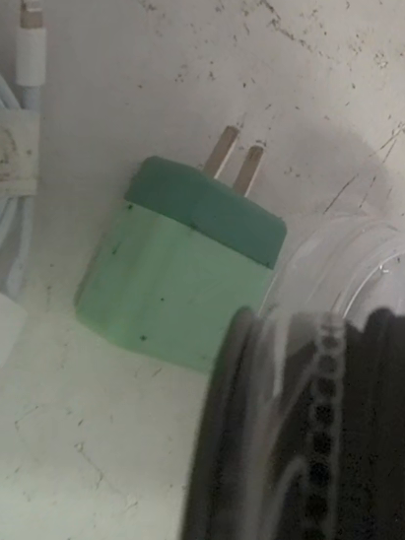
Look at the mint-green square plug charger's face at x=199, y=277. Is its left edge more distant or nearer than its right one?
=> nearer
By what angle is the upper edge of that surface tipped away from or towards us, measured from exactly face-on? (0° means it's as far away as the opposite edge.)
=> 19 degrees towards
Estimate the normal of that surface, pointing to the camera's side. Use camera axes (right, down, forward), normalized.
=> (0.57, 0.27, -0.78)
